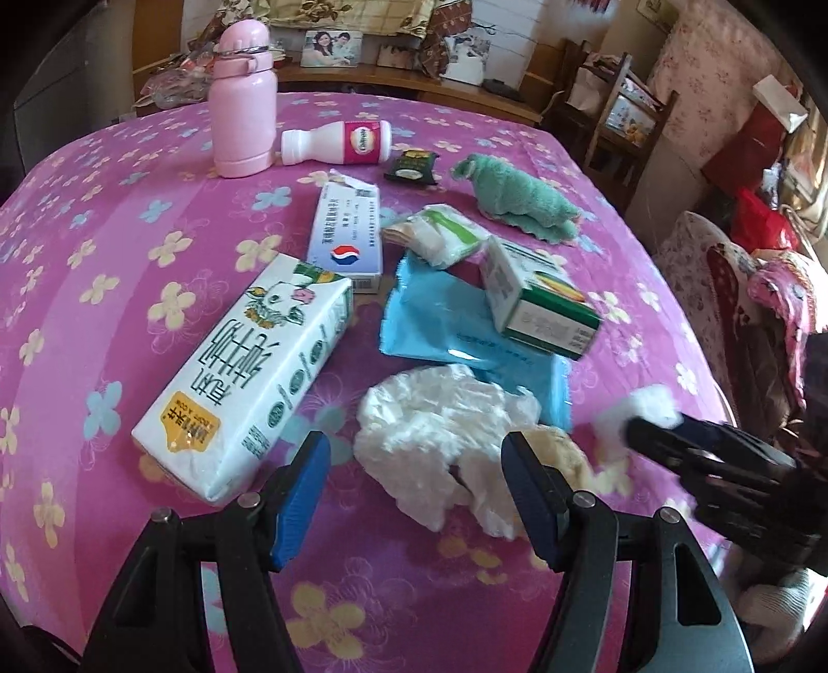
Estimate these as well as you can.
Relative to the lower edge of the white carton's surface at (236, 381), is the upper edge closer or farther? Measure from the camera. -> farther
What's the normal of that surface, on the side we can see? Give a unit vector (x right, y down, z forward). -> x=0.21, y=-0.58, z=-0.79
